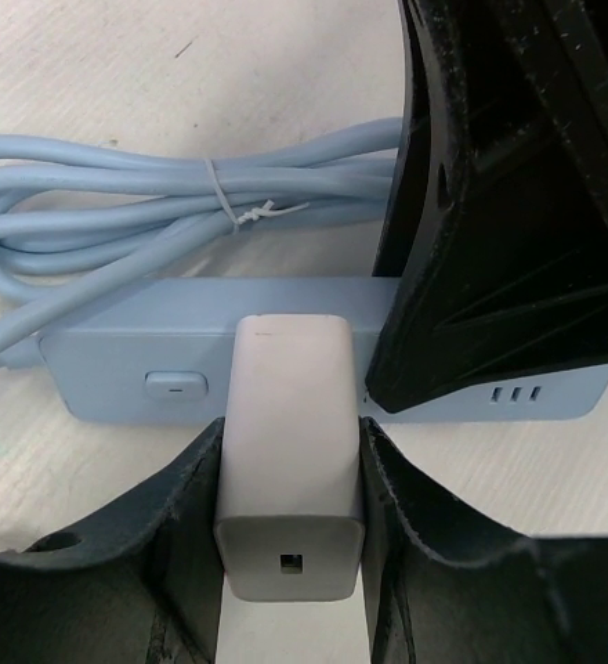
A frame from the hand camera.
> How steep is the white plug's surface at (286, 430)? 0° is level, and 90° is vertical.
34 degrees
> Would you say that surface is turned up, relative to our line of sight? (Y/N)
Y
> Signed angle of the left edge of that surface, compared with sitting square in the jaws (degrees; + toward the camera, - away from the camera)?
2
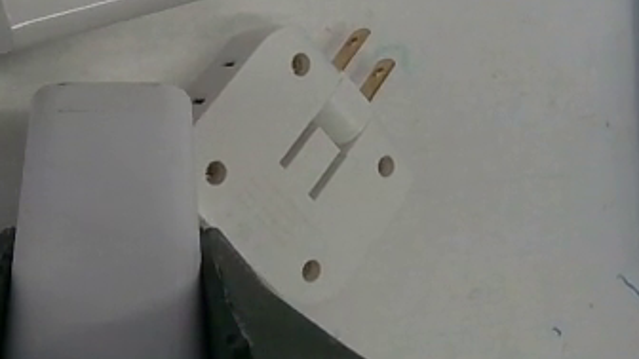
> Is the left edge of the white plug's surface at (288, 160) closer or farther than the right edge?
closer
